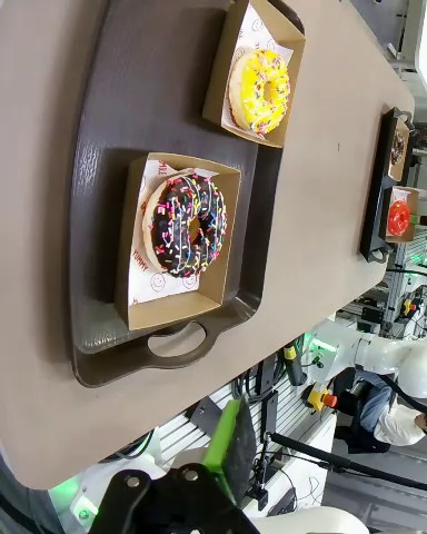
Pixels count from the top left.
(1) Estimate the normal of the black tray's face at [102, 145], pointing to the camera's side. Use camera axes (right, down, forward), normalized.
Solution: x=0.76, y=0.22, z=-0.61
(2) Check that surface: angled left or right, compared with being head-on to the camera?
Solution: right
